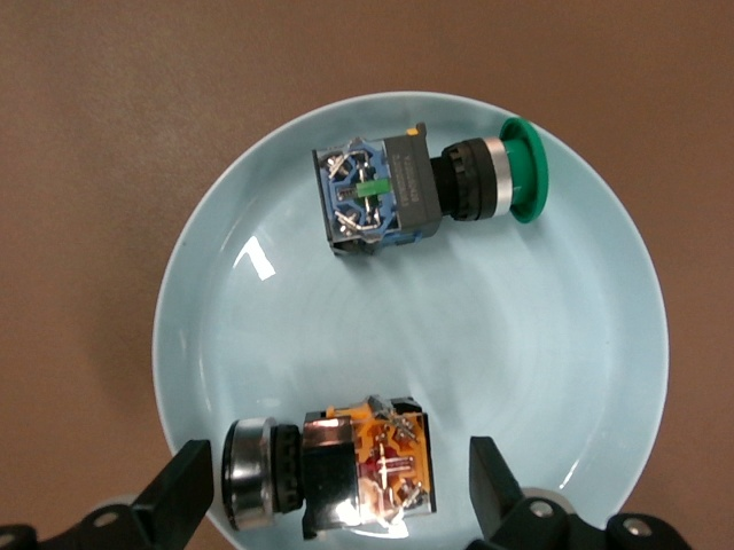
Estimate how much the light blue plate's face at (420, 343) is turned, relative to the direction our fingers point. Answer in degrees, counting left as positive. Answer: -4
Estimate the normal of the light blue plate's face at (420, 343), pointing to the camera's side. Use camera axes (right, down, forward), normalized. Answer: [0.05, -0.08, -1.00]
